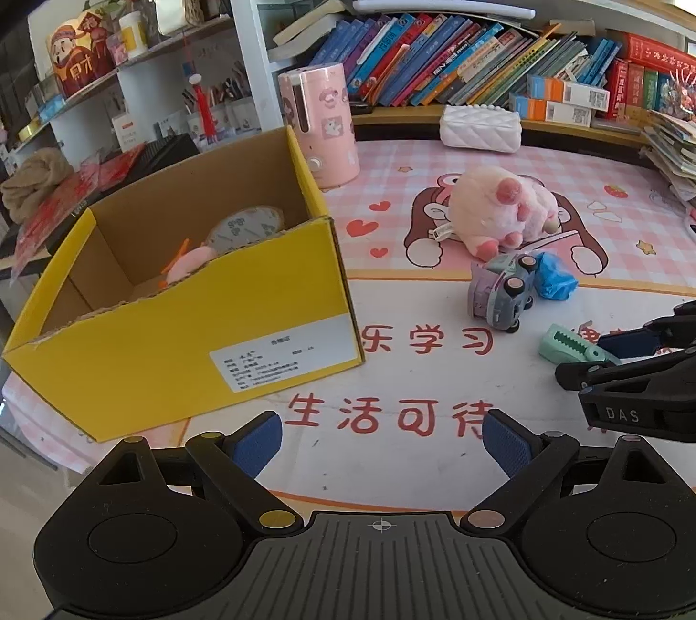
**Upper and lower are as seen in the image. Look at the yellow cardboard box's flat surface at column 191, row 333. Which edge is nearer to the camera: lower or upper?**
upper

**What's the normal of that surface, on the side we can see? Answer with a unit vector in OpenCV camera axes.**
[0.25, 0.66, -0.71]

